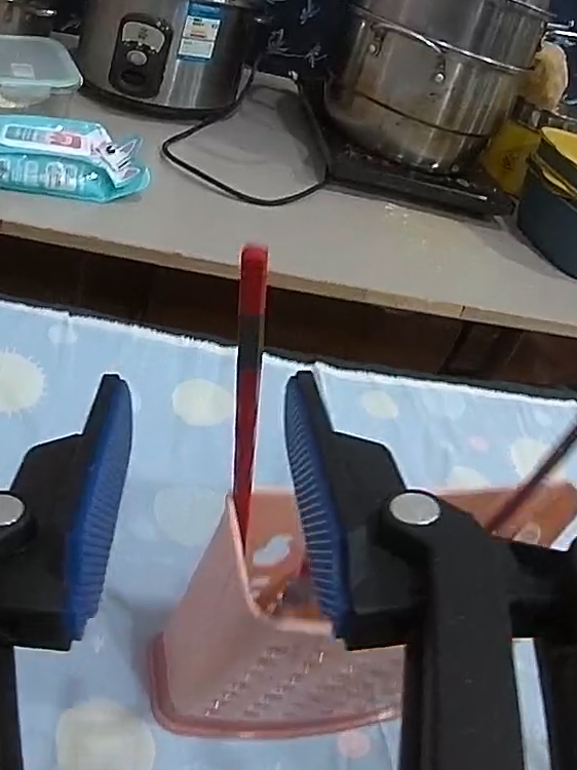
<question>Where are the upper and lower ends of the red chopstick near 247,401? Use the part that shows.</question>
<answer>255,245 and 237,556</answer>
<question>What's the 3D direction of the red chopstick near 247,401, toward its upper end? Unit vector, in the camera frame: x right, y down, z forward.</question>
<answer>[0.07, -0.81, -0.59]</answer>
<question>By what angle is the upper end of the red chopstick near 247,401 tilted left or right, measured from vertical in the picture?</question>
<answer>3° right</answer>
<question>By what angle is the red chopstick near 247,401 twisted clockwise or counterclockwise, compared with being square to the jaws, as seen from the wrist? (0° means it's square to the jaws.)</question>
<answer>0°</answer>
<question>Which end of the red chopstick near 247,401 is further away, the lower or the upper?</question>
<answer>lower</answer>
